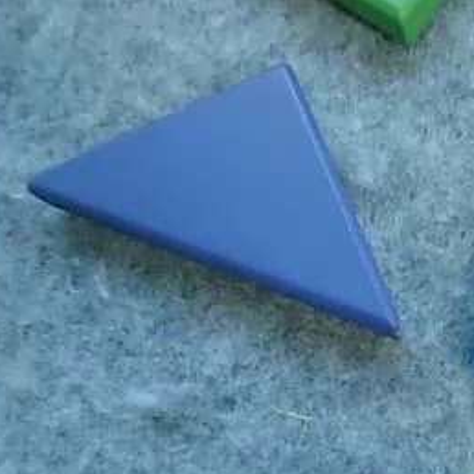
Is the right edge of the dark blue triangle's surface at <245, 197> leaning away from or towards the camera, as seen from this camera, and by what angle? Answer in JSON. {"direction": "towards", "degrees": 19}
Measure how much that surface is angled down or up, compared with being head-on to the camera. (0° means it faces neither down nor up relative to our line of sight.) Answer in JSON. {"direction": "up", "degrees": 22}
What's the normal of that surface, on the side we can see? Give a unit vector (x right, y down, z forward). (-0.31, -0.32, -0.89)
